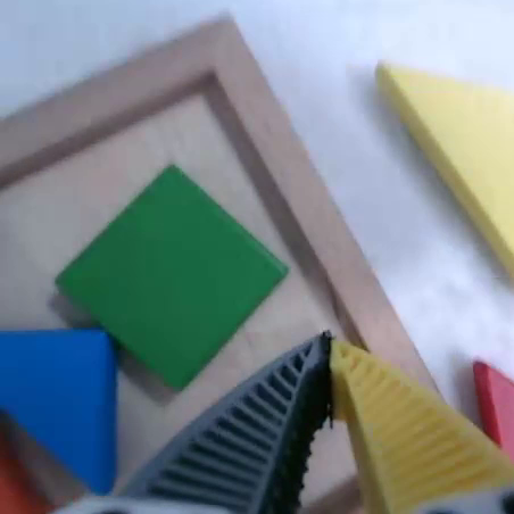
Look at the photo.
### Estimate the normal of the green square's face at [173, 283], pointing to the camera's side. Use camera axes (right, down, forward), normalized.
(-0.08, 0.01, -1.00)

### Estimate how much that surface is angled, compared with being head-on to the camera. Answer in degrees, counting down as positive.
4

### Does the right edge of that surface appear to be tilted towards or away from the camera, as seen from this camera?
towards

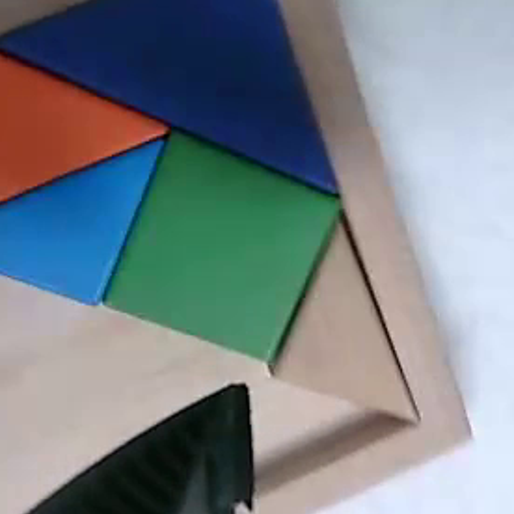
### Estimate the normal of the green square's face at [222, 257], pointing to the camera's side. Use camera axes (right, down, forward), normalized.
(0.17, 0.28, -0.94)

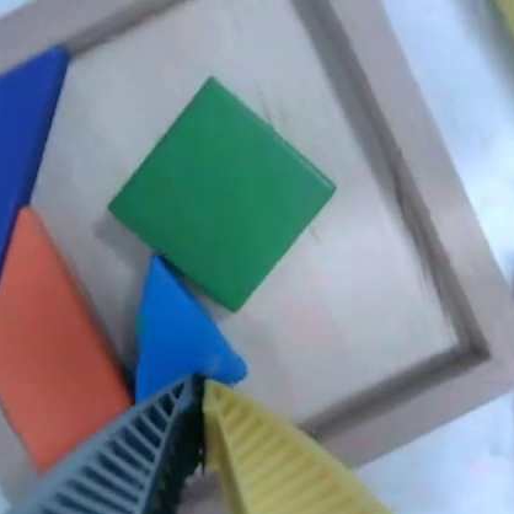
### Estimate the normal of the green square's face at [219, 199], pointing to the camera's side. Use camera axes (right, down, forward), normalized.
(0.08, 0.03, -1.00)

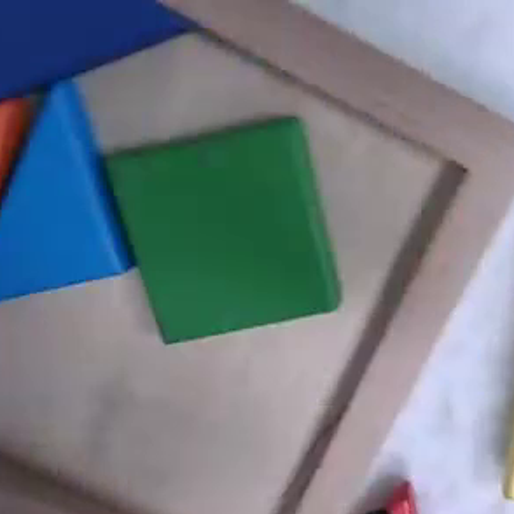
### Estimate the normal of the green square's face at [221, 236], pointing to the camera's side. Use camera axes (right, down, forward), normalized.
(-0.24, 0.25, -0.94)

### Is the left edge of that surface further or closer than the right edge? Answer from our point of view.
further

